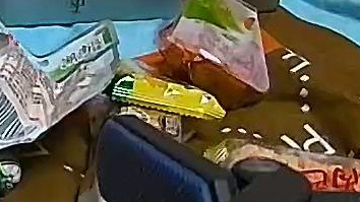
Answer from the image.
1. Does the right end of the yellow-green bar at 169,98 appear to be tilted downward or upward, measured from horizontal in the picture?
down
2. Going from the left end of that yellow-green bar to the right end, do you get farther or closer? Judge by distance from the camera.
farther
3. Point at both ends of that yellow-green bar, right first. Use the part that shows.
226,110 and 111,85
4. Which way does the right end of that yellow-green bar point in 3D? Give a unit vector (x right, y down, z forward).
[0.93, 0.21, 0.30]
